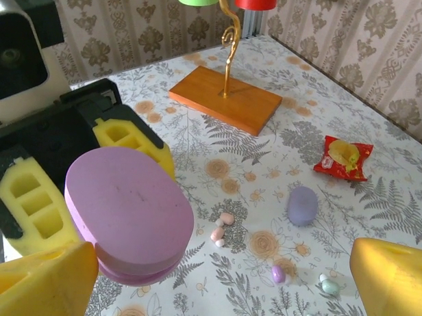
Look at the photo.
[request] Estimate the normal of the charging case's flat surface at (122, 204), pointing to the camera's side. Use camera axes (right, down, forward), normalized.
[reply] (0.29, -0.69, -0.66)
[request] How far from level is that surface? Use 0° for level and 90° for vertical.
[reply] 17 degrees
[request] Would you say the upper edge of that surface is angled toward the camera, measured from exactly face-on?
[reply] nope
